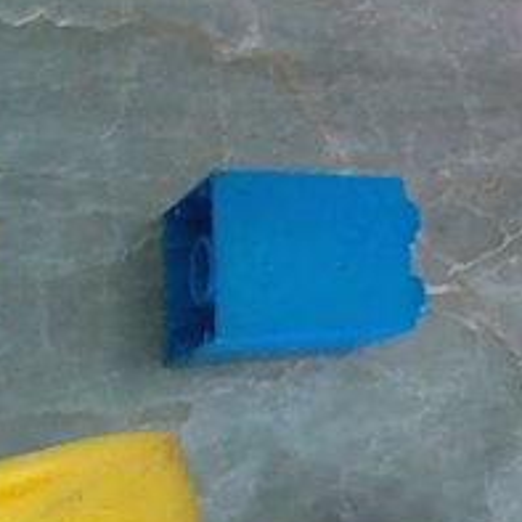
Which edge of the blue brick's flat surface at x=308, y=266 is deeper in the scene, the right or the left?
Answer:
Right.
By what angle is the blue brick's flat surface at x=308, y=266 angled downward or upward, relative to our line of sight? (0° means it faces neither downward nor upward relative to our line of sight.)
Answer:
11° up.
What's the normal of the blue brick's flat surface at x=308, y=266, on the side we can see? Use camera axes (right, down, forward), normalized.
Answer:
x=0.33, y=-0.18, z=-0.92
